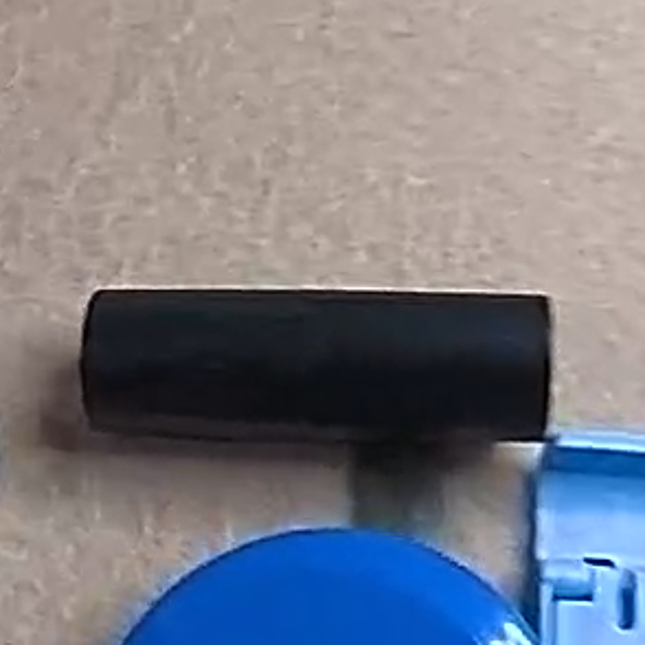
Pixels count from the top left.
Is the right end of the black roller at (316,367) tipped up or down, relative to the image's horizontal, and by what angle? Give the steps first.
Ends: right (551,375); left (81,361)
Result: Down by 2 degrees
